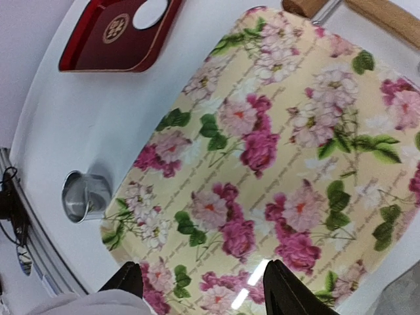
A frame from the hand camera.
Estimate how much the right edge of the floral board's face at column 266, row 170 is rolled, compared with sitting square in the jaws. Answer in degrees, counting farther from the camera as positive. -25
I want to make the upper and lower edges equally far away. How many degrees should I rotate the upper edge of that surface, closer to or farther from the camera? Turn it closer to the camera by 5°
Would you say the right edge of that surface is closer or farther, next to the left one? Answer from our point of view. Closer
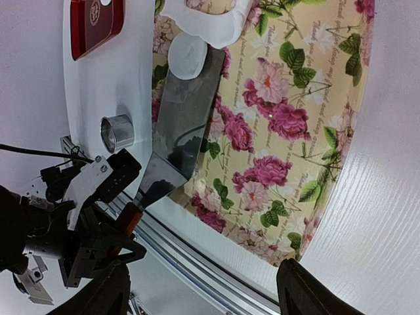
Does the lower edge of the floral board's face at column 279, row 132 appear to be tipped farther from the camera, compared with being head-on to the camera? Yes
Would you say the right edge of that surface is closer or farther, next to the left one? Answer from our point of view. Closer
